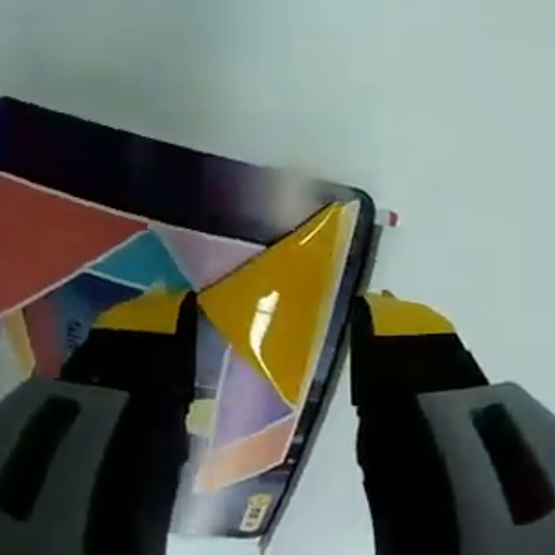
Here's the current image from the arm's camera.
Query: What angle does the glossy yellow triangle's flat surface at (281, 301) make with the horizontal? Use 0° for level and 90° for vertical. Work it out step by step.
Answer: Normal (right, down, forward): [0.17, 0.31, -0.93]
Up: [0.15, 0.33, -0.93]
Result: 2°
